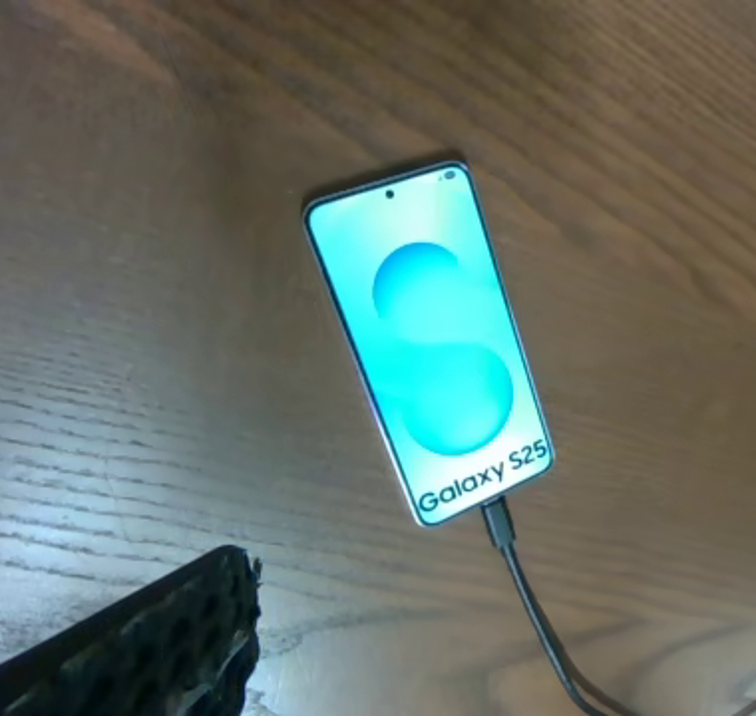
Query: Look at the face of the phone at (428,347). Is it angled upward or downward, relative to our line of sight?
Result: Down
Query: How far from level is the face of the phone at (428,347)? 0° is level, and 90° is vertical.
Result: 2 deg
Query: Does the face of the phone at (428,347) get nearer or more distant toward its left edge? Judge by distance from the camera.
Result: Nearer
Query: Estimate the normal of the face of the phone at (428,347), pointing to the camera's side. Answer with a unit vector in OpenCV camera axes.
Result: (0.20, 0.17, -0.96)
